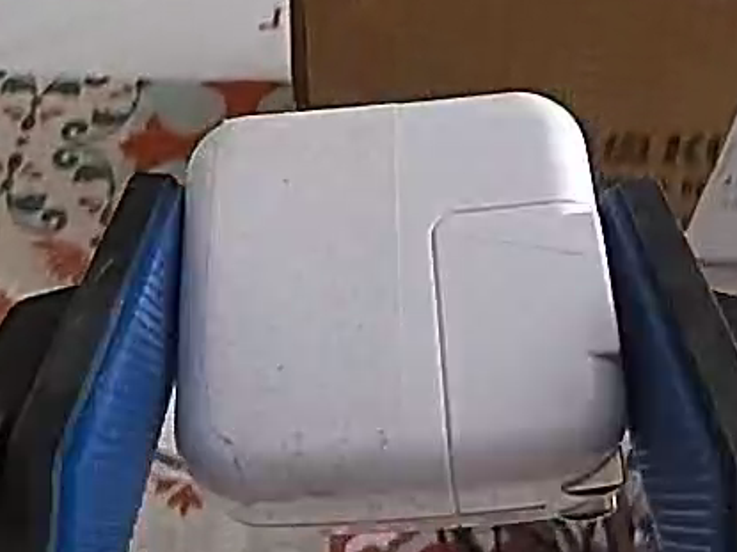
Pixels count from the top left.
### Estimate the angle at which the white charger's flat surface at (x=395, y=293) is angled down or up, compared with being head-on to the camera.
24 deg up.

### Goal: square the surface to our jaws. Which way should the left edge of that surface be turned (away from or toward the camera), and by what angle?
Turn it 6 deg toward the camera.

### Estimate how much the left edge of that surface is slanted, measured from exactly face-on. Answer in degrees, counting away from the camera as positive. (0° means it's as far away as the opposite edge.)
6

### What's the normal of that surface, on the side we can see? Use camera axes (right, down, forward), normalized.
x=-0.11, y=-0.41, z=-0.90

